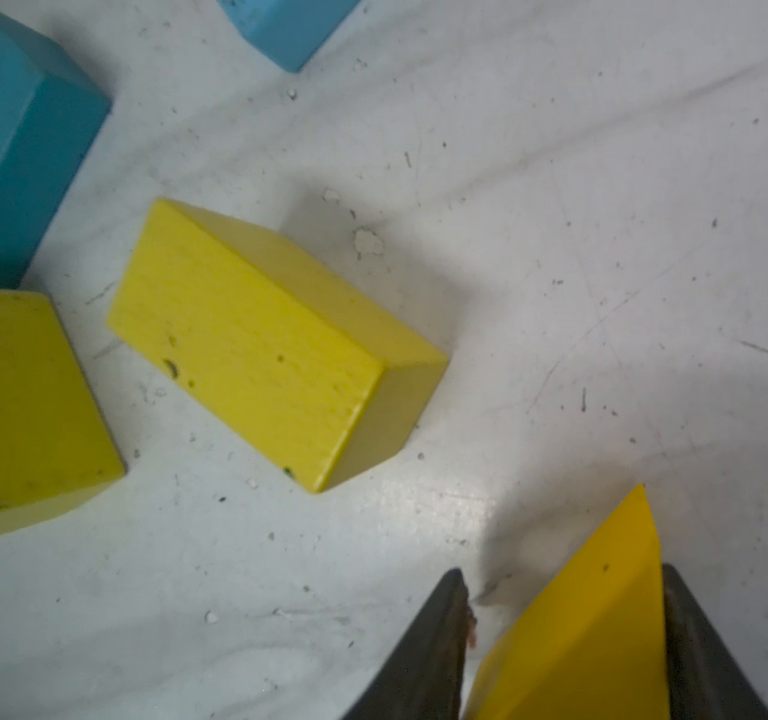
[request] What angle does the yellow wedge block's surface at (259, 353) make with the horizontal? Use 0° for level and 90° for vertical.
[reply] 2°
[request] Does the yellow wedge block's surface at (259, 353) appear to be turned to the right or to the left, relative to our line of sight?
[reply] to the left
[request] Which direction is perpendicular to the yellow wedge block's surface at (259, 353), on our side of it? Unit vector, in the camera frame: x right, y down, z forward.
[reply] [-0.54, 0.04, -0.84]
